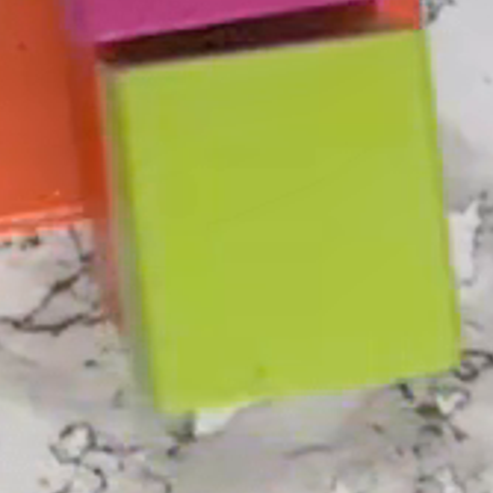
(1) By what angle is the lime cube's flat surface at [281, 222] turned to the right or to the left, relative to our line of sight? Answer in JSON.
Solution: {"direction": "right", "degrees": 14}
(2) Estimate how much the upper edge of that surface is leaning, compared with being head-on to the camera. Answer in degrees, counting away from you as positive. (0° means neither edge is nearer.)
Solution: -9
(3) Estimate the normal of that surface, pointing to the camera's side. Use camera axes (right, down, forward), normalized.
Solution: x=0.23, y=0.17, z=-0.96
